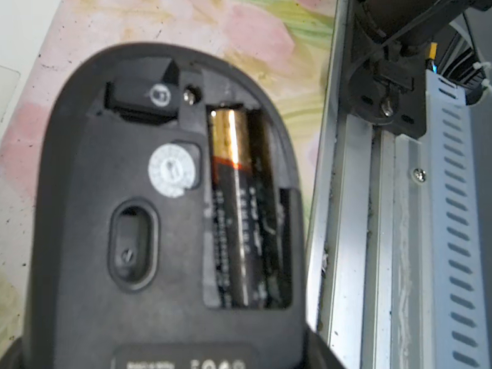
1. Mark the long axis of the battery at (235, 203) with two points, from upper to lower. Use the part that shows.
(228, 107) and (242, 307)
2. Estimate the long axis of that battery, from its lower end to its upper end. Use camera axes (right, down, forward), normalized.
(-0.07, -0.97, 0.22)
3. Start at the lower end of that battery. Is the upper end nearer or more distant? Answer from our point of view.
More distant.
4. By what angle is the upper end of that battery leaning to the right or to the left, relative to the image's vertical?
4° left.
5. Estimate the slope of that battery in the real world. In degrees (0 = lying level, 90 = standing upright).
6°.
